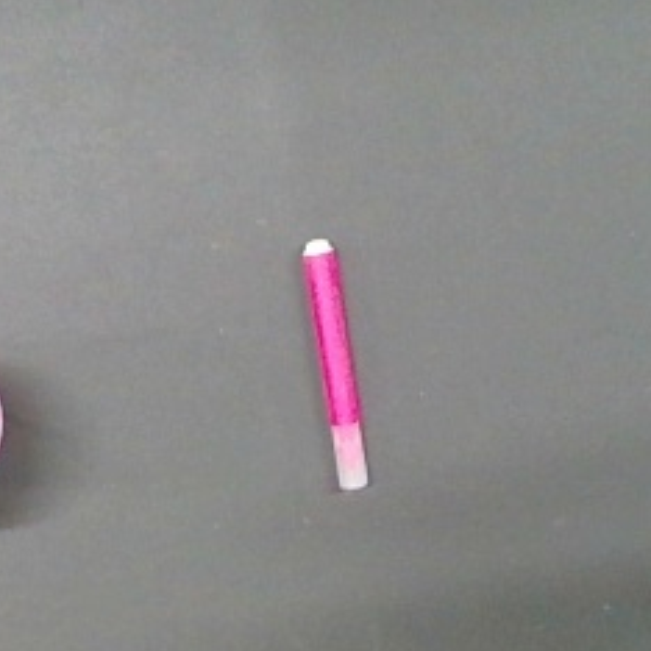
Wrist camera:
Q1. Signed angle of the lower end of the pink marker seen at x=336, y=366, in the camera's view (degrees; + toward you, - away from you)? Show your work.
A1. Ends: lower x=355, y=489; upper x=317, y=239
Axis, upper to lower (right, down, forward): x=0.16, y=0.98, z=0.11
Result: -8

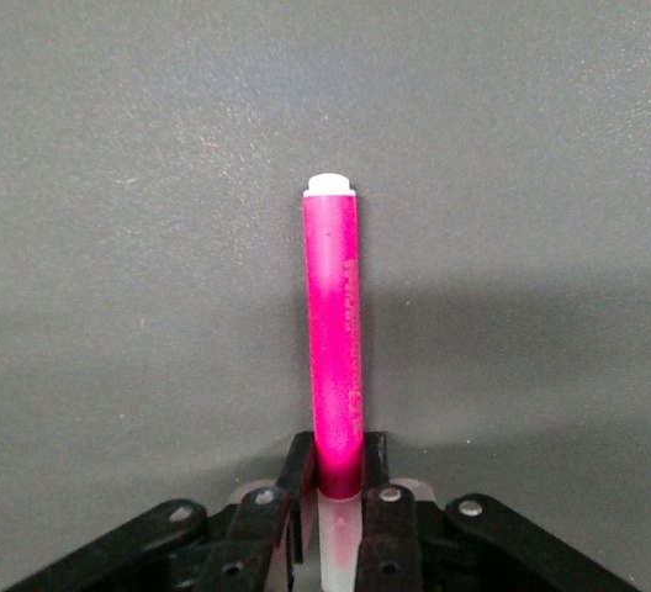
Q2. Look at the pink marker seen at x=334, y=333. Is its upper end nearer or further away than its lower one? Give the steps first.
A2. Ends: upper x=331, y=174; lower x=337, y=499
Axis, lower to upper (right, down, forward): x=-0.02, y=-0.99, z=-0.15
Result: Nearer

